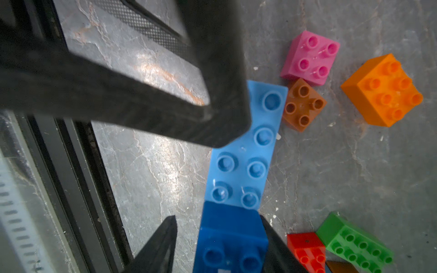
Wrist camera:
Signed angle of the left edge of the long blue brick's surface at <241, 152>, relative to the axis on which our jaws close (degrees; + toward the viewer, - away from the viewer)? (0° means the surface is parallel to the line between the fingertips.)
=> -4
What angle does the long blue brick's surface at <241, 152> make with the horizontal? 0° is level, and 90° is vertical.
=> 3°
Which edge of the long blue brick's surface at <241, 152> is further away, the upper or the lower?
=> lower
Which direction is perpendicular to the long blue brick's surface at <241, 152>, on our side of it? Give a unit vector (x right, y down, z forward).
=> (-0.05, 0.21, -0.98)
